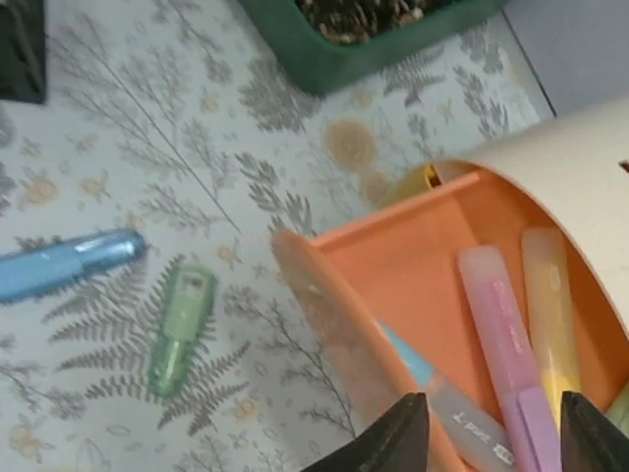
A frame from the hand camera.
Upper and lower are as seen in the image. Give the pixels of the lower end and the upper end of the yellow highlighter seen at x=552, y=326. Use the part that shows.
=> x=564, y=426 and x=540, y=227
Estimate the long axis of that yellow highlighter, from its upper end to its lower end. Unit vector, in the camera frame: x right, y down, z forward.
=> [0.02, 0.93, -0.36]
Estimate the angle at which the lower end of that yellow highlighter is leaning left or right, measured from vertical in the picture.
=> right by 7 deg
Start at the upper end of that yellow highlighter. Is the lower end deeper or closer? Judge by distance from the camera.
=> closer
